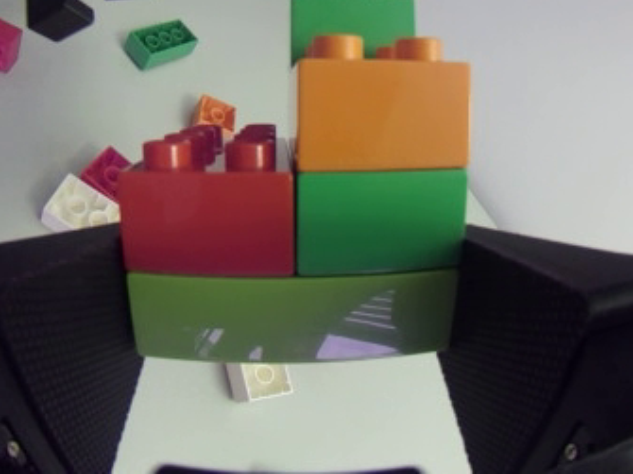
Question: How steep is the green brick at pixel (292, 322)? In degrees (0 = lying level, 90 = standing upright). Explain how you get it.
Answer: Ends: right (459, 308); left (125, 315)
Axis, left to right (right, down, forward): (1.00, -0.02, 0.08)
Up: (0.58, -0.43, -0.69)
Result: 32 degrees

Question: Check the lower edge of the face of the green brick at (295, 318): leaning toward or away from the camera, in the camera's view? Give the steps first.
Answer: Normal (right, down, forward): (0.09, 0.32, -0.94)
Result: away from the camera

